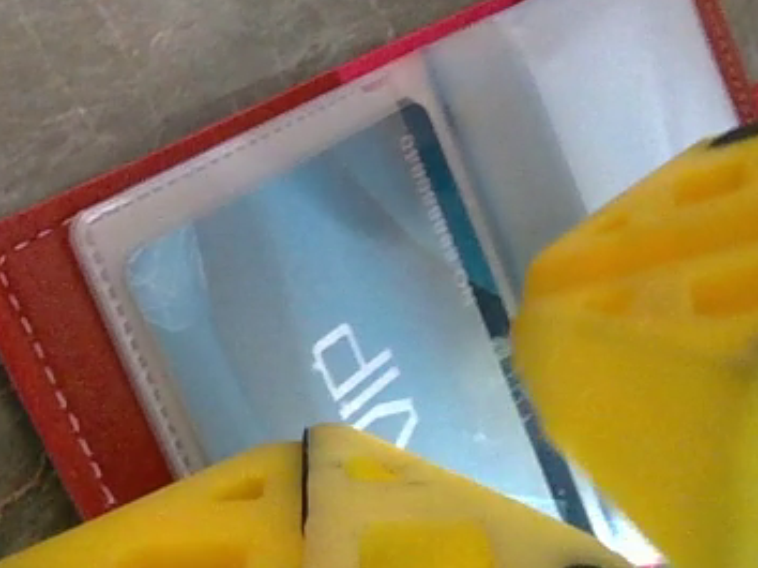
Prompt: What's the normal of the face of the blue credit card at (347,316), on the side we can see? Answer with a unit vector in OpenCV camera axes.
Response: [0.58, -0.04, -0.81]

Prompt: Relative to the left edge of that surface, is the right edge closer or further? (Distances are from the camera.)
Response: further

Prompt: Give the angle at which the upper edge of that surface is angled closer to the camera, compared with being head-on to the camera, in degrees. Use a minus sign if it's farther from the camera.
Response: -1

